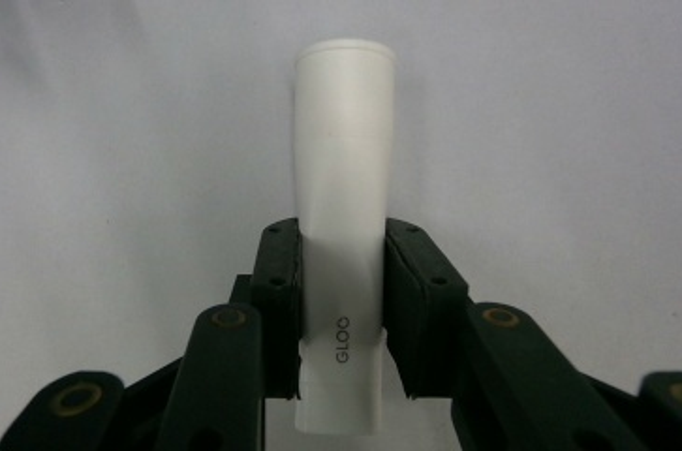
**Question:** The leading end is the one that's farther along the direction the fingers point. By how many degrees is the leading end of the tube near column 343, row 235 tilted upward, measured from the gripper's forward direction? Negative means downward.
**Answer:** 74

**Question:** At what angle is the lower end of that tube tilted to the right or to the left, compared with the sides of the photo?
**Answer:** Left by 1°.

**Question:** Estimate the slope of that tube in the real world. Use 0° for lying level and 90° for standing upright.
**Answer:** 3°.

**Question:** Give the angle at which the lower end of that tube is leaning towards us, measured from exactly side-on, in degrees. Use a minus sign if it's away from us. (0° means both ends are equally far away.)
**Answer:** -4

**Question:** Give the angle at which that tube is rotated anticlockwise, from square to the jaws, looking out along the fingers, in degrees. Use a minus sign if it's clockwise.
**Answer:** -1

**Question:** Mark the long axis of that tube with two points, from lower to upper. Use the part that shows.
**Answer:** column 339, row 434 and column 346, row 40

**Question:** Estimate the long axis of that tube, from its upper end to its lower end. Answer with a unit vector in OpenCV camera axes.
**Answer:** (-0.02, 1.00, 0.03)

